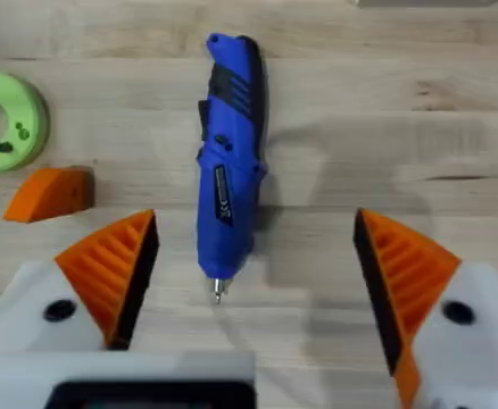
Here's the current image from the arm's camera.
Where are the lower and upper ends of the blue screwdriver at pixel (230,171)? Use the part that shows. (219,302) and (241,35)
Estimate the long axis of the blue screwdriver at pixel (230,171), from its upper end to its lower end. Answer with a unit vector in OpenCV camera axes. [-0.08, 1.00, 0.03]
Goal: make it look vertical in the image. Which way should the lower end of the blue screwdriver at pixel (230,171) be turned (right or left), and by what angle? Turn it 5° right
